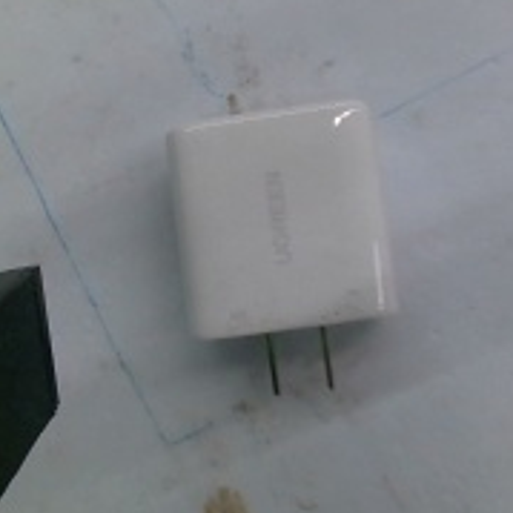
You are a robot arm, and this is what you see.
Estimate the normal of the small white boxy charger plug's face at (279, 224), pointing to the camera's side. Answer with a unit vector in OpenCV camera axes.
x=-0.12, y=-0.08, z=-0.99
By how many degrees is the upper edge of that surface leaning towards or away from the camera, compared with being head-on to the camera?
Away by 8°.
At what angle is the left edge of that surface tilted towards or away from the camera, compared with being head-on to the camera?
Away by 5°.
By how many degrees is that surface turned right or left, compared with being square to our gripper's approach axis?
Left by 5°.
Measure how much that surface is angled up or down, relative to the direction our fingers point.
Up by 20°.
